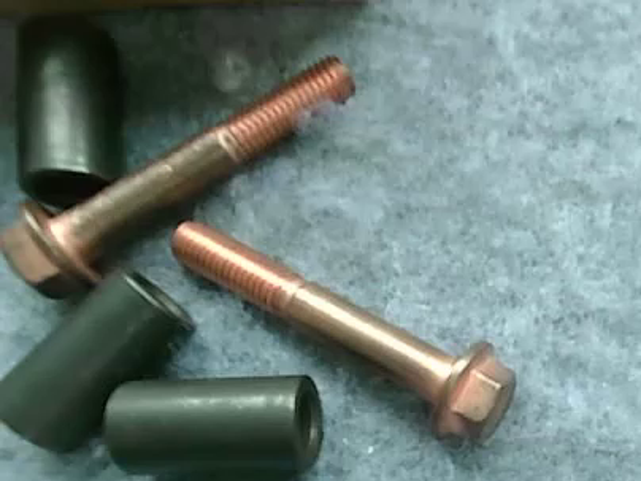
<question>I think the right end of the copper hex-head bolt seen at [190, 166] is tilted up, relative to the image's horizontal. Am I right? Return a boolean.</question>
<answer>true</answer>
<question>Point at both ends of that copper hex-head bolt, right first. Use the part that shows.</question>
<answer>[347, 69] and [18, 274]</answer>
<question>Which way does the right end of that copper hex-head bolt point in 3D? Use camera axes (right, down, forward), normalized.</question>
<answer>(0.81, -0.57, 0.11)</answer>
